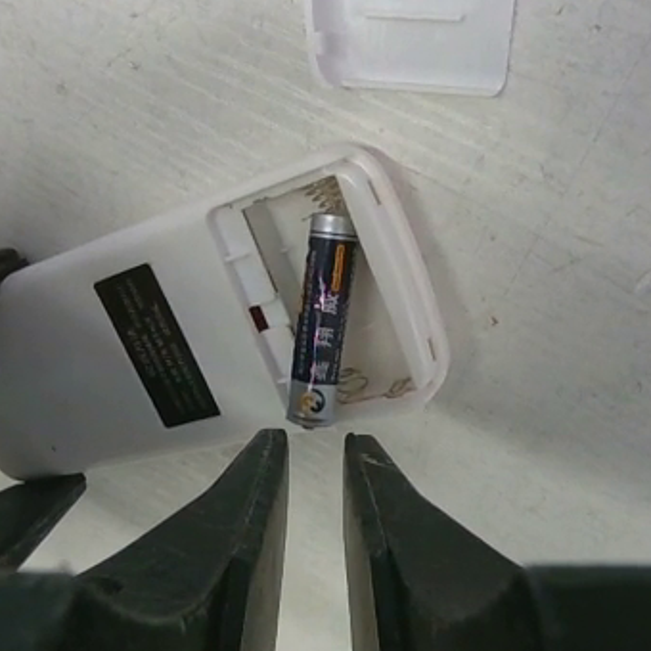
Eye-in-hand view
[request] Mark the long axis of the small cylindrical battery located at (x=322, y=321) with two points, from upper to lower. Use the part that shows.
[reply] (x=338, y=214) and (x=306, y=427)
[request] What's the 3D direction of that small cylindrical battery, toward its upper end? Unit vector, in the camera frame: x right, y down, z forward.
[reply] [0.14, -0.94, -0.30]
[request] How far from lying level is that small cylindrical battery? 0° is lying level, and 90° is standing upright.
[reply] 12 degrees
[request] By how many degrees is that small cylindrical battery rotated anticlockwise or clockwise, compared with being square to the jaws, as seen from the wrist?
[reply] clockwise by 9 degrees
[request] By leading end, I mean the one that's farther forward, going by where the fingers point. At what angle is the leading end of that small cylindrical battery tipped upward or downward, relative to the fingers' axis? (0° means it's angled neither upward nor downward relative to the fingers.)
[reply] up by 60 degrees
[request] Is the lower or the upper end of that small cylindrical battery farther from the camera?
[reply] lower
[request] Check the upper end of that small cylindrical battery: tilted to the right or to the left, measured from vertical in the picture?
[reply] right
